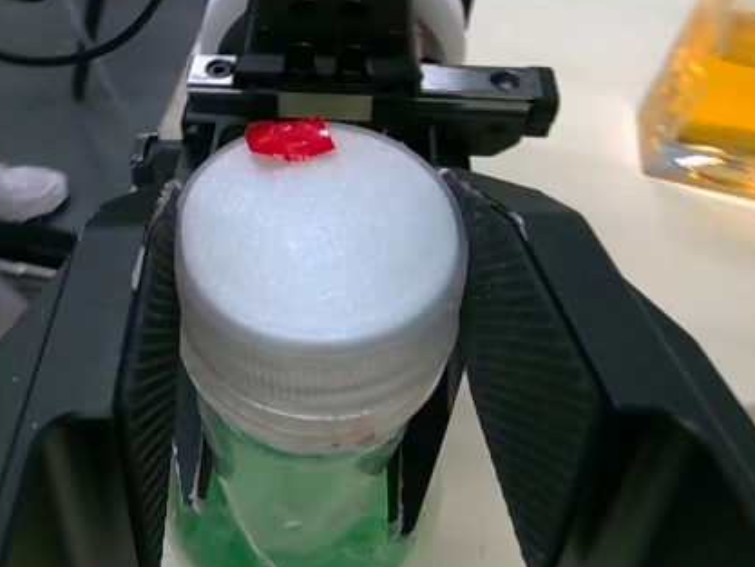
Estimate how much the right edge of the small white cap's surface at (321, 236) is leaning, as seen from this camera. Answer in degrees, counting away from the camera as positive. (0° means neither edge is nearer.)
3

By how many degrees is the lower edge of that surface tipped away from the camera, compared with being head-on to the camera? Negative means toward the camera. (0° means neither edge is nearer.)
-38

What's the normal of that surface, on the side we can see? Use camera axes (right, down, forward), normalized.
(0.10, -0.57, -0.82)

